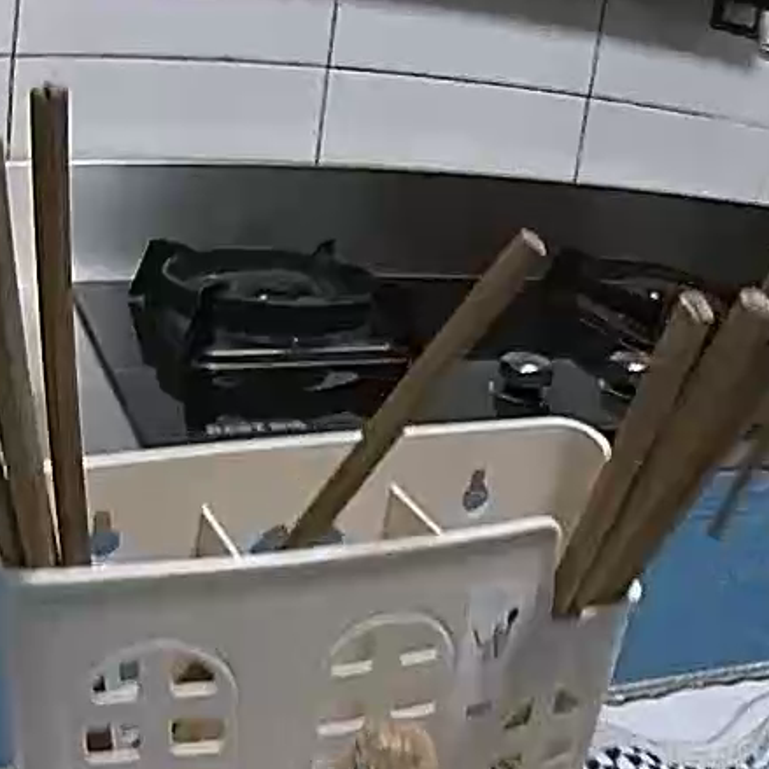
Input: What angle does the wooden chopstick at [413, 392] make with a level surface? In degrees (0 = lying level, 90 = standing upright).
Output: 60 degrees
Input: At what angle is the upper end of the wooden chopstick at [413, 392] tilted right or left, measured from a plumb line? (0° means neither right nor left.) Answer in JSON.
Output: {"direction": "right", "degrees": 29}
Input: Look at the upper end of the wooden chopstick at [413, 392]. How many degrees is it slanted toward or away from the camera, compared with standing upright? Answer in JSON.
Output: {"direction": "away", "degrees": 7}
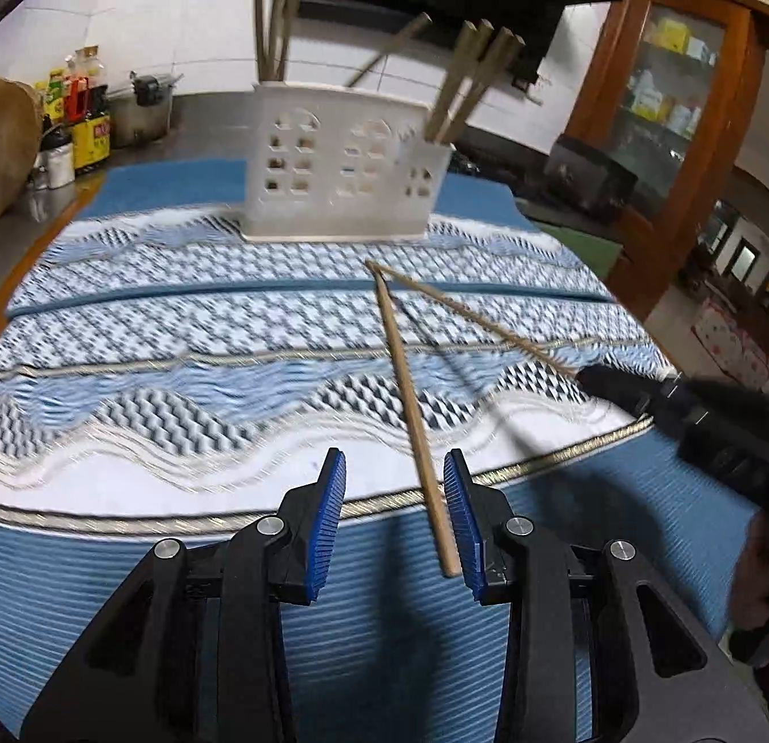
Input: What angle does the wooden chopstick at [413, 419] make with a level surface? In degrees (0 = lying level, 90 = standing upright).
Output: 0 degrees
